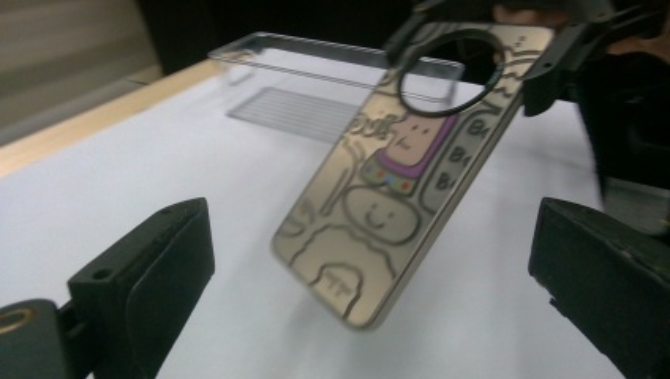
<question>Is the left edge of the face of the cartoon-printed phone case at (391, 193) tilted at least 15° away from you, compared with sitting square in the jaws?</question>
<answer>yes</answer>
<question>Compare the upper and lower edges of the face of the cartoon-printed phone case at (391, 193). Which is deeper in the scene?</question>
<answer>the upper edge</answer>
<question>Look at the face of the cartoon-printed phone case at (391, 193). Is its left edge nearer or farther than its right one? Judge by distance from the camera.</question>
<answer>farther</answer>
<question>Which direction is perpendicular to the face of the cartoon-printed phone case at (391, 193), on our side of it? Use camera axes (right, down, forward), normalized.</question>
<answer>(-0.49, -0.44, -0.75)</answer>
